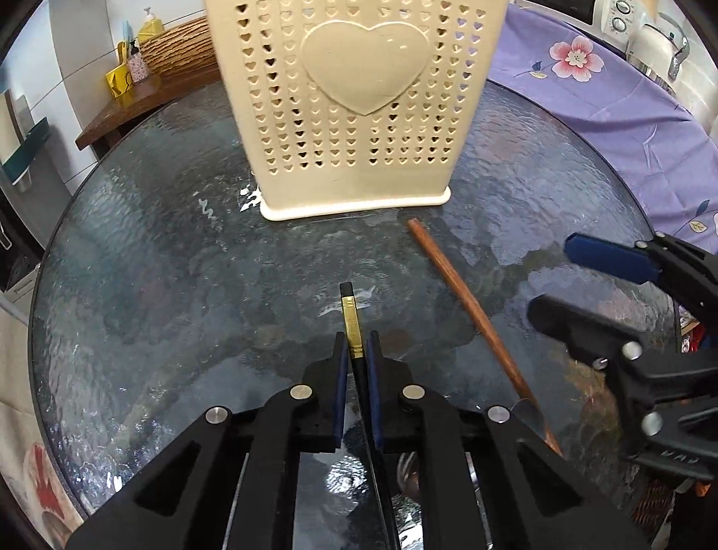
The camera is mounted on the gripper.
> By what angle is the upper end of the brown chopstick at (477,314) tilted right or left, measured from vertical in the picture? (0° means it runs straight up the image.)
Left by 33 degrees.
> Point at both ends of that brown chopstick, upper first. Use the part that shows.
(410,219) and (535,412)
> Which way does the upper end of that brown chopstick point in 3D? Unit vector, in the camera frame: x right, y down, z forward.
[-0.44, -0.79, 0.44]
